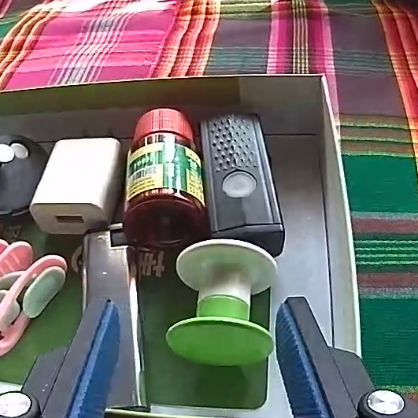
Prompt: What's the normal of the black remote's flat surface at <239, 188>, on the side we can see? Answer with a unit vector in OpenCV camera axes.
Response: (-0.11, -0.61, -0.79)

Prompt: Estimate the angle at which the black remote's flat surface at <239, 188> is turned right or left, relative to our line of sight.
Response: 5° left

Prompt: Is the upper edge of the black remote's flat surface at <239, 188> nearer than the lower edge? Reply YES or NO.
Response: NO

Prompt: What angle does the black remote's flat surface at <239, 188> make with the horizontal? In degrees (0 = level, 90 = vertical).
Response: 2°

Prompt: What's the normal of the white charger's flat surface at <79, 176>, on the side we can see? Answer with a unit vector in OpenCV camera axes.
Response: (-0.09, -0.65, -0.76)

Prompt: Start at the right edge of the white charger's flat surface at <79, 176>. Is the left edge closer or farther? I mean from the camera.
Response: farther

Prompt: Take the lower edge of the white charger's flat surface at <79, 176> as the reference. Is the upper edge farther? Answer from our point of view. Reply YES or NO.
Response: YES

